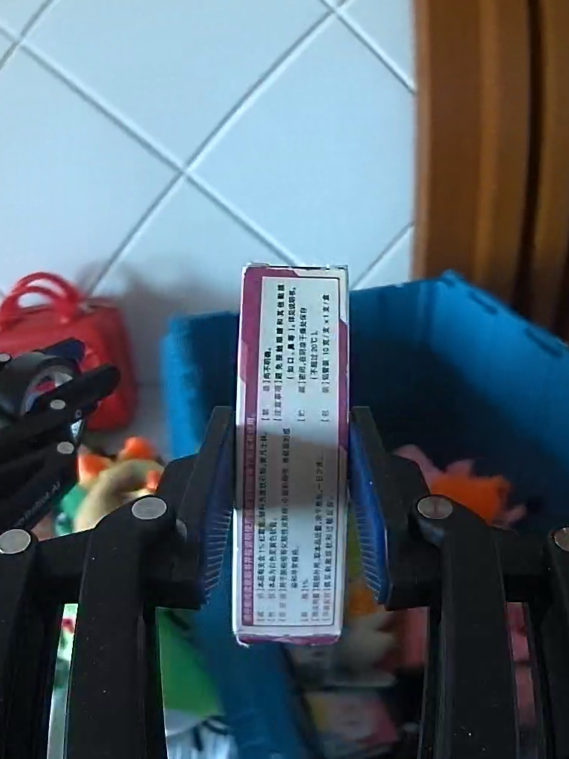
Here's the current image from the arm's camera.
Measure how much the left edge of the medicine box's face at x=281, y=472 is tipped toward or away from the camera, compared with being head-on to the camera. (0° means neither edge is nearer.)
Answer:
Away by 1 deg.
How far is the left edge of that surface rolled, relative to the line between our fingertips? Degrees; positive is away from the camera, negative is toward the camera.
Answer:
0
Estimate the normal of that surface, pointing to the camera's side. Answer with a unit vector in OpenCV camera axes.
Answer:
(-0.01, -0.12, -0.99)
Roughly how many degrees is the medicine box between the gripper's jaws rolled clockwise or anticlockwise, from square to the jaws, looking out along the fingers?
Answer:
Clockwise by 2 deg.
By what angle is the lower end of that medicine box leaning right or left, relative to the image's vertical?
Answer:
Left by 2 deg.
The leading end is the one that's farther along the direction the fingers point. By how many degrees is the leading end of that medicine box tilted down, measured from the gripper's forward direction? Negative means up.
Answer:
-58
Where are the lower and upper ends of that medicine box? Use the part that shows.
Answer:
x=287, y=645 and x=297, y=265
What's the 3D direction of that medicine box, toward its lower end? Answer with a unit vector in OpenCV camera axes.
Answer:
(-0.03, 0.99, -0.12)
